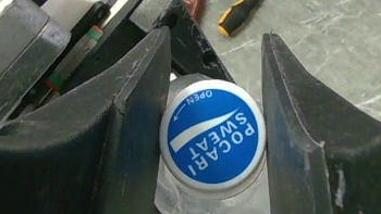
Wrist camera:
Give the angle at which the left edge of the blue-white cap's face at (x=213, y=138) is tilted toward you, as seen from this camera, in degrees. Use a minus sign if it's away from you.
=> -4
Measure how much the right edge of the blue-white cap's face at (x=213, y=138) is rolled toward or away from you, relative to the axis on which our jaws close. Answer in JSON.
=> {"direction": "toward", "degrees": 1}
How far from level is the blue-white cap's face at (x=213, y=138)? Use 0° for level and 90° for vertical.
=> 27 deg.
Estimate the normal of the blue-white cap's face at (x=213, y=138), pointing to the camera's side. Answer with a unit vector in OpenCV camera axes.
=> [-0.11, -0.04, -0.99]
